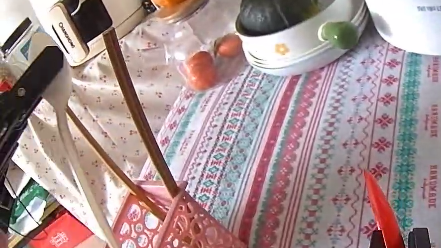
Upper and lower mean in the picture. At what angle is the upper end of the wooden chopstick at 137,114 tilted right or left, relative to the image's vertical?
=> 22° left
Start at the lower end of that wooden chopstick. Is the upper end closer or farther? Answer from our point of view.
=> closer
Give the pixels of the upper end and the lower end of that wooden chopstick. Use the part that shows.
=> 108,29 and 176,196
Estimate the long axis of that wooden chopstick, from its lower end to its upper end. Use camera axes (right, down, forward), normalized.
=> x=-0.21, y=-0.73, z=-0.65
